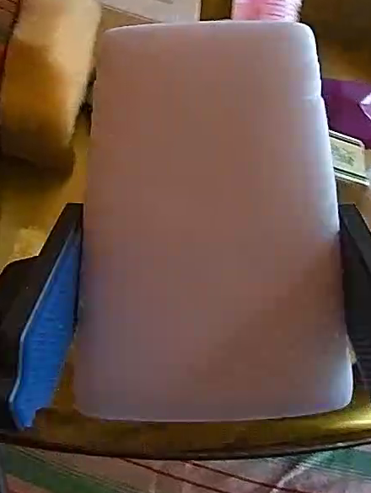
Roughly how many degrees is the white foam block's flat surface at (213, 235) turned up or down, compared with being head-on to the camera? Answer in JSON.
{"direction": "up", "degrees": 12}

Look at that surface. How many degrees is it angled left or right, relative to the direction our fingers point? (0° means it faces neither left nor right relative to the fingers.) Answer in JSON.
{"direction": "left", "degrees": 1}

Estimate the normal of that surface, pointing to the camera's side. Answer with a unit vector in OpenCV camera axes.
[-0.04, -0.19, -0.98]

